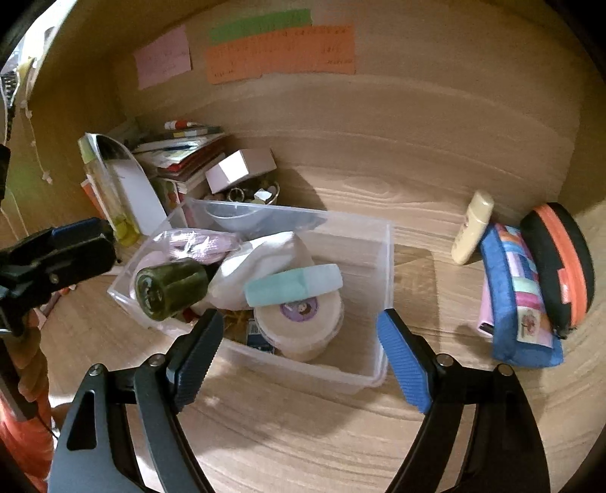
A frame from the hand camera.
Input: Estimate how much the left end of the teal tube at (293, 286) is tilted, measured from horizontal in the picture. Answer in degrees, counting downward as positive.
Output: 13
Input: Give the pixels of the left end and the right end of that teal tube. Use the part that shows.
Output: (244, 297) and (341, 274)
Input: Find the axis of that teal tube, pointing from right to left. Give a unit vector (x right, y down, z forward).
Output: (-0.97, 0.22, -0.07)
